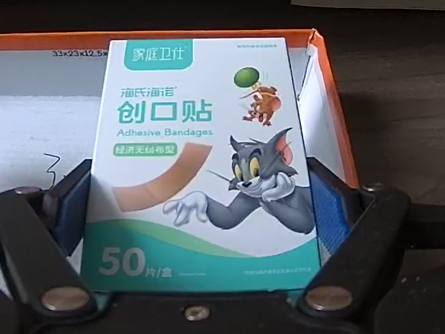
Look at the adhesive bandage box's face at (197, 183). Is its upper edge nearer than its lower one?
No

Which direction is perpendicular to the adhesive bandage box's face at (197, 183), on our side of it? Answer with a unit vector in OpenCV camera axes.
[0.03, -0.48, -0.88]

